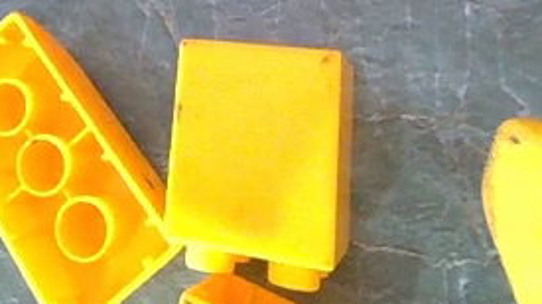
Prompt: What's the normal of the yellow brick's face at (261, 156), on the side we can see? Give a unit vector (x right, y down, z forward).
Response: [-0.16, 0.02, -0.99]

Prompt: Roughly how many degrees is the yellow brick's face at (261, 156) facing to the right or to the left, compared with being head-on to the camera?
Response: Left by 10°

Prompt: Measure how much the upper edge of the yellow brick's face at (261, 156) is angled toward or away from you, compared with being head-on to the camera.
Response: Toward by 2°

